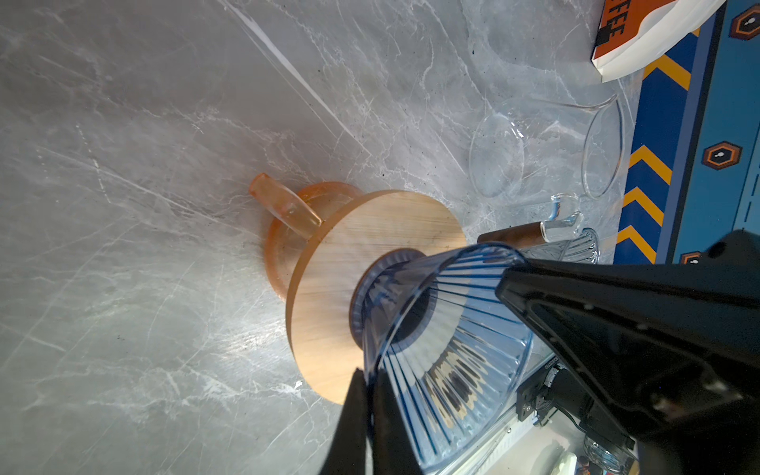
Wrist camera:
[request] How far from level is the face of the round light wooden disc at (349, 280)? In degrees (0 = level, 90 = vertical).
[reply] 1°
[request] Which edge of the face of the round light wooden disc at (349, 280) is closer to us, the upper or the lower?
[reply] upper
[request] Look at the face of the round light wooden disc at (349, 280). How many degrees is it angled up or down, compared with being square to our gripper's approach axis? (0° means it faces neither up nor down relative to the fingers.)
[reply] up by 14°
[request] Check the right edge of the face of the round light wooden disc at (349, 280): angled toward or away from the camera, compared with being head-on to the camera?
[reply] away
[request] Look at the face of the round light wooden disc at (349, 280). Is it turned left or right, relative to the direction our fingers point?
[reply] right
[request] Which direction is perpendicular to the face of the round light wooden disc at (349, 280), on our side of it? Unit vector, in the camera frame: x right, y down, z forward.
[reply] [0.52, 0.21, -0.83]
